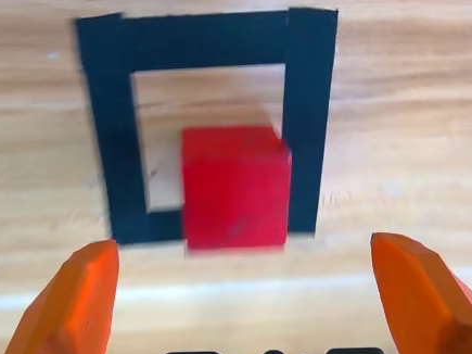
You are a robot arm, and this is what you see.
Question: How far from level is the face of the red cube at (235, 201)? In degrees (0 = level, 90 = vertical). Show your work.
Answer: Normal (right, down, forward): (0.08, 0.39, -0.92)
Up: (0.10, 0.39, -0.92)
Result: 1 deg

